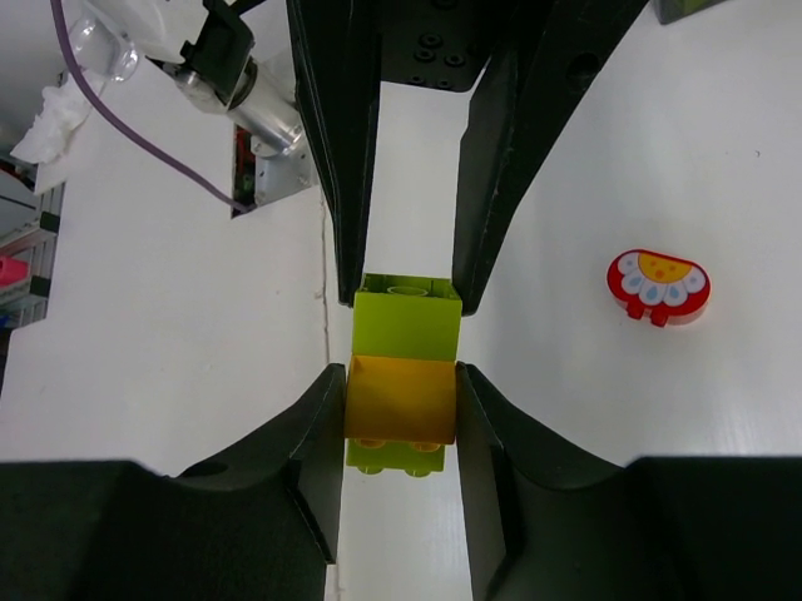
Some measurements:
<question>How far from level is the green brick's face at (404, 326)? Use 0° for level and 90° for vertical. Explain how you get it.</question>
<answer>Normal (right, down, forward): (0.01, 0.24, -0.97)
Up: (-0.48, -0.24, -0.85)
Result: 40°</answer>
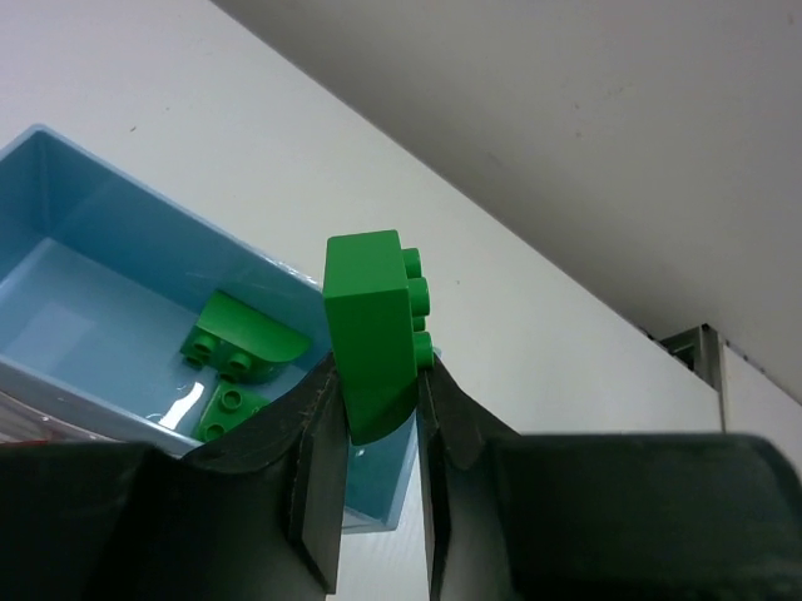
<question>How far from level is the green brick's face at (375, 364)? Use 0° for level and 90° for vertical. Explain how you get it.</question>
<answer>Normal (right, down, forward): (0.07, 0.57, -0.82)
Up: (0.51, -0.43, -0.75)
Result: 66°</answer>
